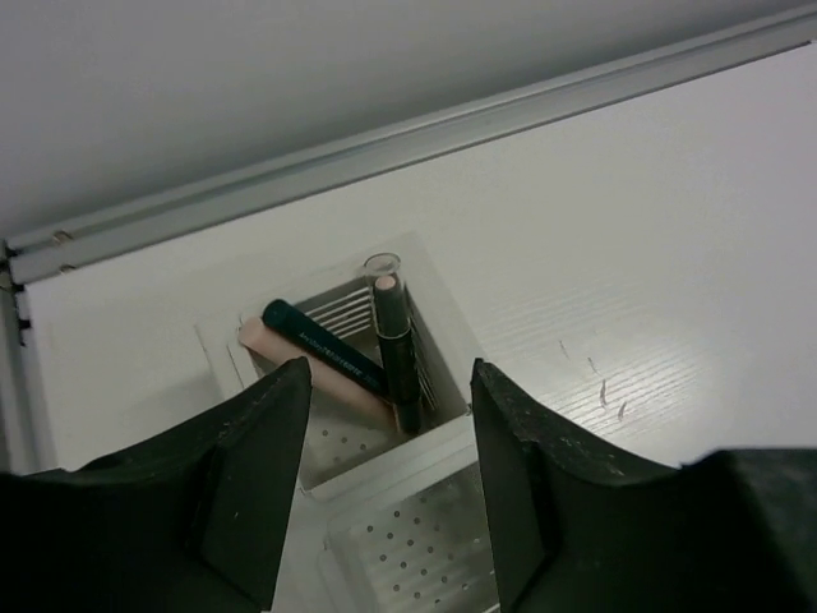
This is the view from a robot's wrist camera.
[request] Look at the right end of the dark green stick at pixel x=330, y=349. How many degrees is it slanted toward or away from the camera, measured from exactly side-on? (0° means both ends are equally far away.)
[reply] 22 degrees away
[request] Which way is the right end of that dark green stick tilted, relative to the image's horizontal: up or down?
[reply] down
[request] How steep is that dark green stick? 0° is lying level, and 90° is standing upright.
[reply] 35 degrees
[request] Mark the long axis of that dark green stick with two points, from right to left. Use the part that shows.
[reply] x=392, y=390 and x=265, y=307
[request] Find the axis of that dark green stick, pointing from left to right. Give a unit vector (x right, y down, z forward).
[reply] [0.71, 0.55, 0.44]
